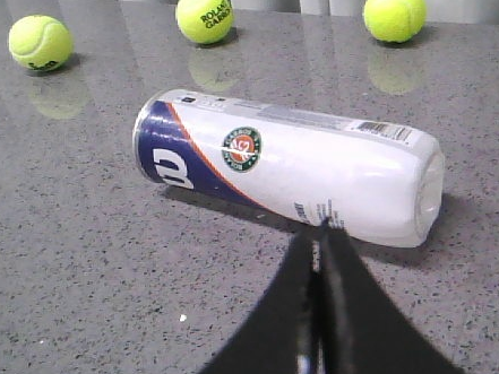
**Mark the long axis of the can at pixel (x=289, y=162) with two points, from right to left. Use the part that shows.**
(x=441, y=198) and (x=134, y=126)

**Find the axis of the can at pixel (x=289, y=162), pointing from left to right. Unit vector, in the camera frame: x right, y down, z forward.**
[0.82, 0.23, -0.52]

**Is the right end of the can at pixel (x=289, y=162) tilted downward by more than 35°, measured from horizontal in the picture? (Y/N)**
N

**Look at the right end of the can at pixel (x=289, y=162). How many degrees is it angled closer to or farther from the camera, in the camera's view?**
Closer by 31°

